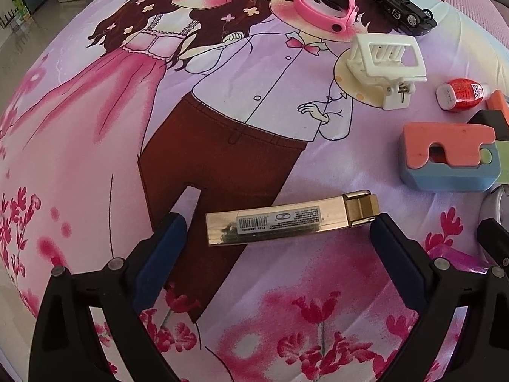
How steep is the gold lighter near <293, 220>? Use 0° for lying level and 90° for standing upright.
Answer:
4 degrees
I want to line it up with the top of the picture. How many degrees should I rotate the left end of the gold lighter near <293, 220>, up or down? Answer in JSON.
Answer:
{"turn": "up", "degrees": 10}
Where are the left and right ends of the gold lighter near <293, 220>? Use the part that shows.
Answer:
<207, 231> and <378, 203>
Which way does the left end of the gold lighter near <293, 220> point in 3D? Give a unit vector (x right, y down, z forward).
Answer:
[-0.99, 0.14, 0.07]
